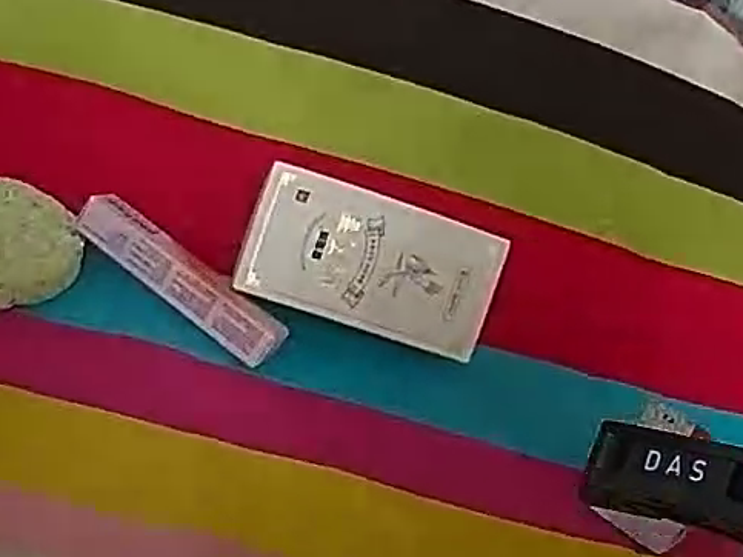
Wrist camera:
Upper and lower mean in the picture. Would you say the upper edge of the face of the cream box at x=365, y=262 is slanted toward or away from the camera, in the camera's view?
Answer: away
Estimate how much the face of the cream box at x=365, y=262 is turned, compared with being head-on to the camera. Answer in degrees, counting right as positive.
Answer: 12
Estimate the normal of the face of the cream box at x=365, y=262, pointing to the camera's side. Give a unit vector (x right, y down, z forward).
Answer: x=0.22, y=-0.17, z=-0.96
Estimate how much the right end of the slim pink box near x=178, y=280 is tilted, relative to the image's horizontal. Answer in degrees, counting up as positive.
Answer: -39
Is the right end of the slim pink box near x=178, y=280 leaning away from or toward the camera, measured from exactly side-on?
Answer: toward
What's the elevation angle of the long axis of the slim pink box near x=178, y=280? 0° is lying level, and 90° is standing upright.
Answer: 11°
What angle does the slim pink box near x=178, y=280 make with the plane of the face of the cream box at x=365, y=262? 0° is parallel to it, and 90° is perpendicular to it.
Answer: 10°
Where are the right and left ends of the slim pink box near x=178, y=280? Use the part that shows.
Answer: x=272, y=356 and x=84, y=204
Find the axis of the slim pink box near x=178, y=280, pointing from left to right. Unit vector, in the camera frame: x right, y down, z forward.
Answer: x=0.77, y=0.62, z=-0.12
